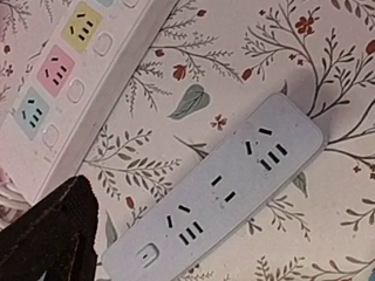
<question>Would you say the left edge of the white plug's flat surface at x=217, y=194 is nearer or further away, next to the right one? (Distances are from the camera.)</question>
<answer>Further away.</answer>
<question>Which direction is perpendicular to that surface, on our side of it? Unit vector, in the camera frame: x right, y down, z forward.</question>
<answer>[-0.48, -0.08, -0.87]</answer>
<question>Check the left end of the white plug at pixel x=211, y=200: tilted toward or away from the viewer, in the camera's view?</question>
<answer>Away.</answer>
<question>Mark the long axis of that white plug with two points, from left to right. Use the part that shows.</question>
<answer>x=114, y=280 and x=303, y=113</answer>
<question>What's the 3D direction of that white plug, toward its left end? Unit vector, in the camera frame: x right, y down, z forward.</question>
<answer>[-0.68, 0.67, 0.31]</answer>
